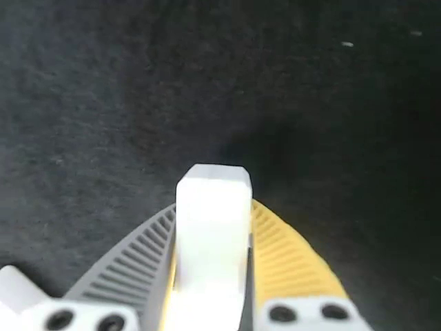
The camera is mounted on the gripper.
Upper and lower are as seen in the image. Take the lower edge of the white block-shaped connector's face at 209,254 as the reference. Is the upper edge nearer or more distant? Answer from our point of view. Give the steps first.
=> Normal (right, down, forward): [-0.05, 0.11, -0.99]
Result: Nearer
